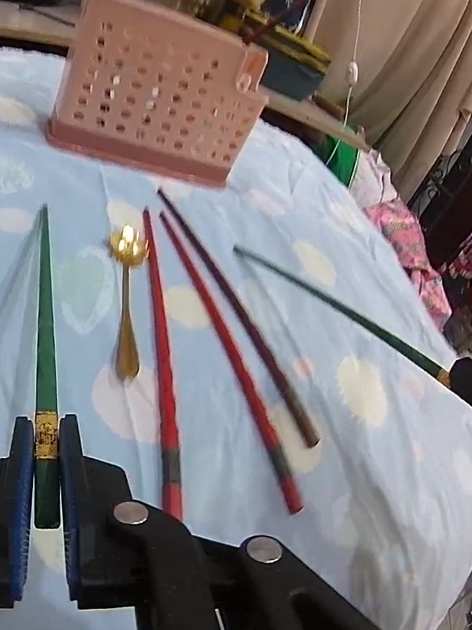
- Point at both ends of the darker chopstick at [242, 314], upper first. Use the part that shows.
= [158, 190] and [315, 446]
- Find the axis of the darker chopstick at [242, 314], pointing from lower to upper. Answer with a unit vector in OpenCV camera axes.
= x=-0.49, y=-0.77, z=0.41
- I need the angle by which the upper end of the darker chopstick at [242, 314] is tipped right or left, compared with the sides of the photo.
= 31 degrees left
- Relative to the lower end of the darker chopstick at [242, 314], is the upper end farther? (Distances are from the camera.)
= Yes
